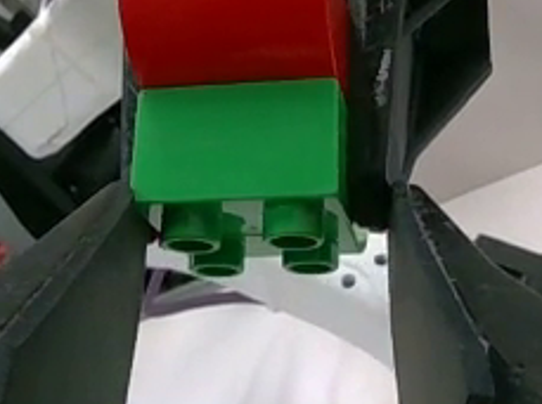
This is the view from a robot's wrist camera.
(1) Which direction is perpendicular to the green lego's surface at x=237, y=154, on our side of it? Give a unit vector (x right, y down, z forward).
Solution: (-0.17, -0.24, -0.96)
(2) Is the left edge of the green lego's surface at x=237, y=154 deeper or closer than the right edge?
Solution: deeper
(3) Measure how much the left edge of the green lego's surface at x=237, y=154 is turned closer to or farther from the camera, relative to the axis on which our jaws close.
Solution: 8° farther
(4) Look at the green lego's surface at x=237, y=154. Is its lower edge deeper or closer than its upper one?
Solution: closer
